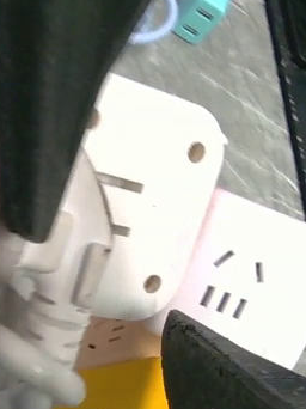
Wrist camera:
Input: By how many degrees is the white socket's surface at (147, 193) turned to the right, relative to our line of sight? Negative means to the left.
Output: 32
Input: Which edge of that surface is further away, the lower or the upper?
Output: Lower
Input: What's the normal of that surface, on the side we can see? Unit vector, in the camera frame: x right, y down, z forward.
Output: (0.53, 0.23, -0.82)
